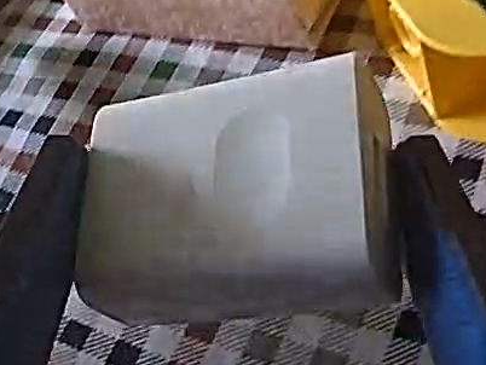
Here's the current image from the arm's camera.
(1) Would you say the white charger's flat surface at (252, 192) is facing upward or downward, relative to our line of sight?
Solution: Up
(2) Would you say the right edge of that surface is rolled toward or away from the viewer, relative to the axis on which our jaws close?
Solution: Toward
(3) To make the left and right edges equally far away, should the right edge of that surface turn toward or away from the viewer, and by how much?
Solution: Turn it away from the viewer by 24°
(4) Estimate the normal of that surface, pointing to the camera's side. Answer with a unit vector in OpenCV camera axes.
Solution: x=-0.40, y=-0.32, z=-0.86
